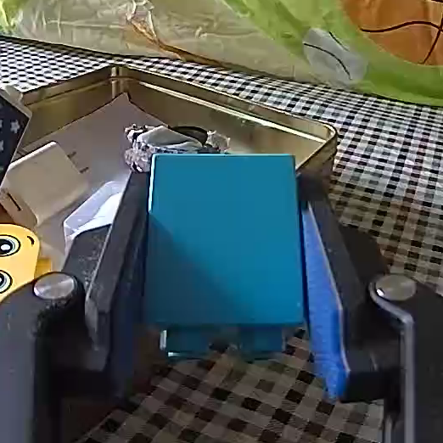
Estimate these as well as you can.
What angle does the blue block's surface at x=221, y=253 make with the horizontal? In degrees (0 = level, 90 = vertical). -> 38°
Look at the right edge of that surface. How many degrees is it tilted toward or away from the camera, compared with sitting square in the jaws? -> 4° toward the camera
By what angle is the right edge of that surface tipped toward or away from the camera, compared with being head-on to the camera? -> 4° toward the camera
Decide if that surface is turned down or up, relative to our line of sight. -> up
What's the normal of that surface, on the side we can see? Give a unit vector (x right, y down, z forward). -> (-0.06, -0.28, -0.96)
